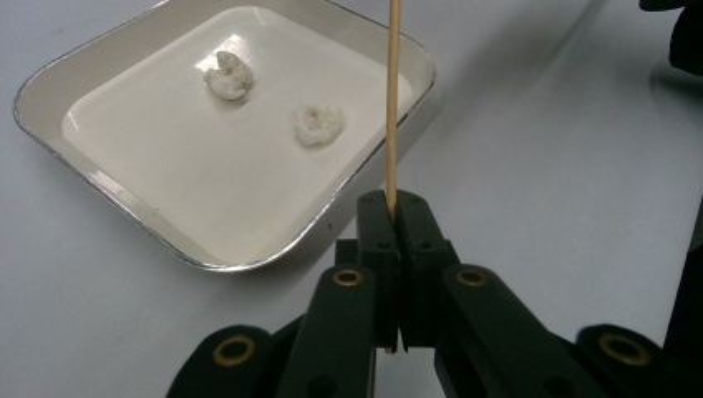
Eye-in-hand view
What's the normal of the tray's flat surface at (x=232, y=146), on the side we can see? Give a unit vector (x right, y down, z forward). x=0.03, y=-0.51, z=-0.86
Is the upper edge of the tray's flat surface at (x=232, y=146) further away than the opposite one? yep
